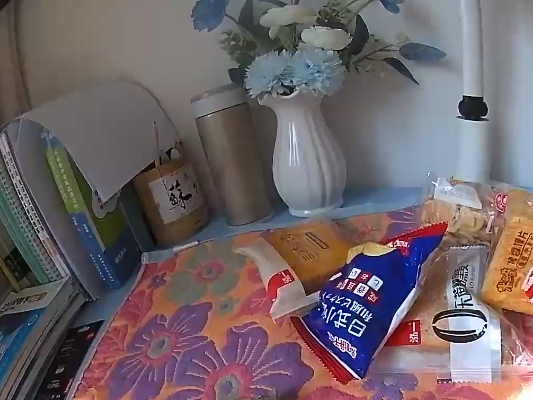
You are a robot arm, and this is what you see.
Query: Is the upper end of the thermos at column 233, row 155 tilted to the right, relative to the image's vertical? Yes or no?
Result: No.
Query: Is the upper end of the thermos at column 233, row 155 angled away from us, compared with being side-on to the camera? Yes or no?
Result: No.
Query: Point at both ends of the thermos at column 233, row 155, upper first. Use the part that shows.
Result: column 218, row 87 and column 250, row 223
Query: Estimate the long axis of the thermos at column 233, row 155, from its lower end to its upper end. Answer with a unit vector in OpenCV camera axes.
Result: x=-0.22, y=-0.91, z=-0.34
